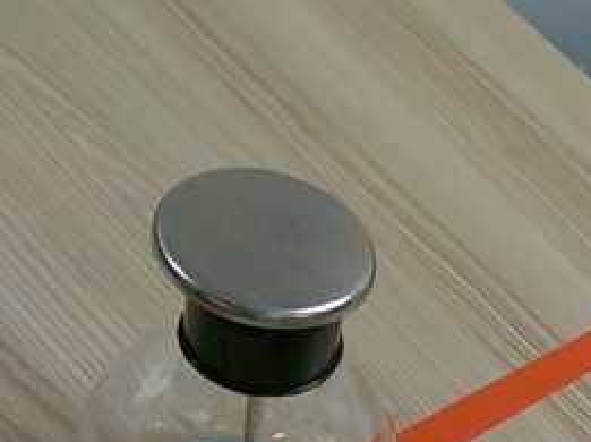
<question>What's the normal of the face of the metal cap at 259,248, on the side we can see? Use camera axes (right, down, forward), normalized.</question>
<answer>x=0.12, y=-0.71, z=-0.69</answer>
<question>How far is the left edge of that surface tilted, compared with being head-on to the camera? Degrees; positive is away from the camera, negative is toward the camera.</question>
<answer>-7</answer>
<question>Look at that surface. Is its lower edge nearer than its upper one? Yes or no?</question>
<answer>Yes</answer>
